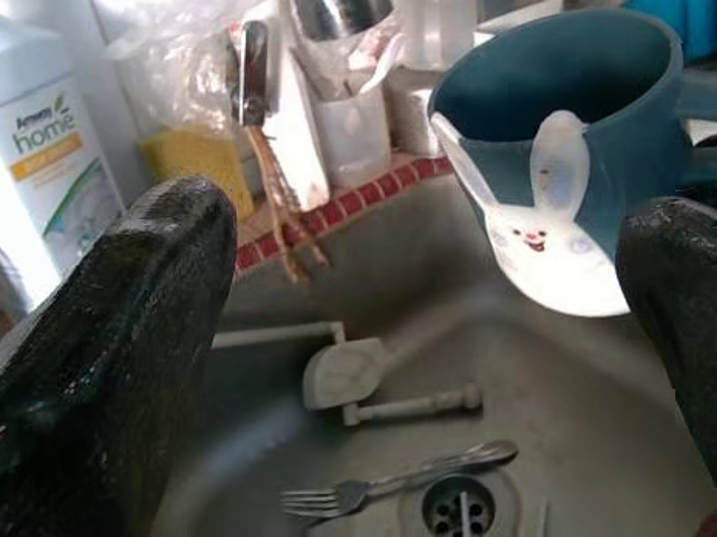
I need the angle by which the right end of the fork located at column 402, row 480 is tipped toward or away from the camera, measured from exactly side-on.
Away from the camera by 5°
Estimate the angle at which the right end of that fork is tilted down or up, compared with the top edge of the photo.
Up by 17°
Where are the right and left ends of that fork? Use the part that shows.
column 516, row 445 and column 284, row 516
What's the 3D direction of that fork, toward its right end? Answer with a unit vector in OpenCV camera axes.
[0.97, -0.23, 0.10]
